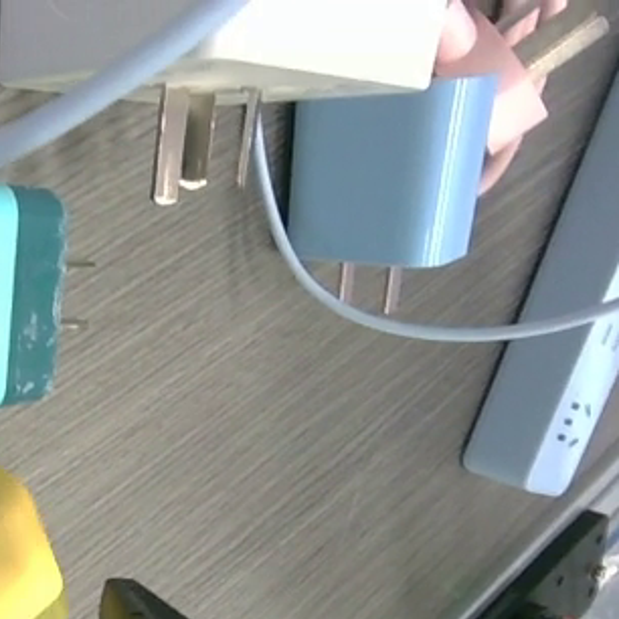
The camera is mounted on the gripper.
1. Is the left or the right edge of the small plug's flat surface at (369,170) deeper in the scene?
The left edge.
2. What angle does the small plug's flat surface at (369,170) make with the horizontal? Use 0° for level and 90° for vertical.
87 deg.
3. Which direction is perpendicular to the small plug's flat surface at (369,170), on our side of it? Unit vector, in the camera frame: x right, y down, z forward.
x=-0.53, y=0.23, z=-0.82
